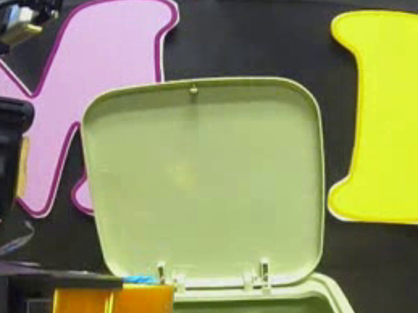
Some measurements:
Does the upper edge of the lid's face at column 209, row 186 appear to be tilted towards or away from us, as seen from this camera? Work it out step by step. Normal (right, down, forward): (-0.09, 0.12, -0.99)
Result: Towards us
